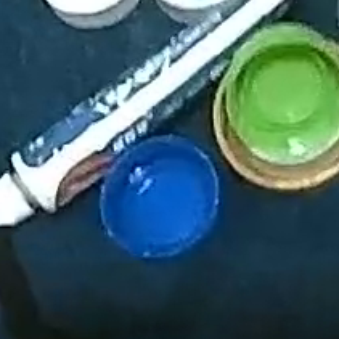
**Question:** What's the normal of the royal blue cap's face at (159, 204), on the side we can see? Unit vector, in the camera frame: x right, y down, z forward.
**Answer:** (-0.12, -0.22, -0.97)

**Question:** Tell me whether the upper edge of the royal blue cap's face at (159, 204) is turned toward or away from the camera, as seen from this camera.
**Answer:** Away.

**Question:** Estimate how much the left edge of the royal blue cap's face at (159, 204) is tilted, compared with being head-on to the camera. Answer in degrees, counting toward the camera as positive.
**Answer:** -8

